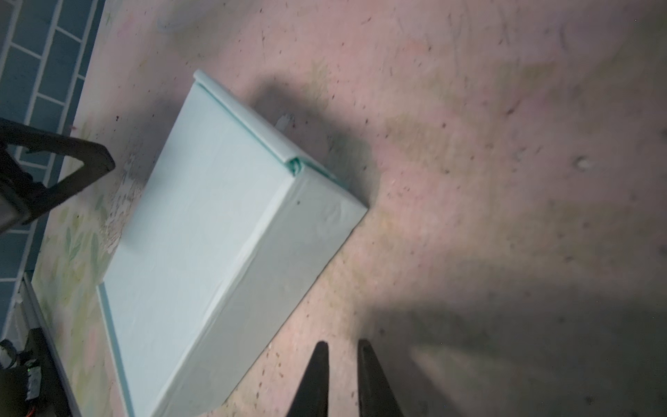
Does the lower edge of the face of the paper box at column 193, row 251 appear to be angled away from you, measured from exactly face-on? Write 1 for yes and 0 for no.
0
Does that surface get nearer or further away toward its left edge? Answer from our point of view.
further away
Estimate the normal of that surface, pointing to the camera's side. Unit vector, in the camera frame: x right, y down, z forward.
x=-0.52, y=-0.19, z=-0.83
